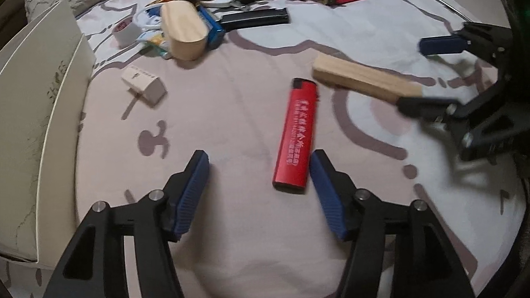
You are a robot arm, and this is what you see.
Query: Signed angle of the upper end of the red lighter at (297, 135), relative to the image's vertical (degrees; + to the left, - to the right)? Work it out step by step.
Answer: Ends: upper (305, 79); lower (286, 190)
Result: -10
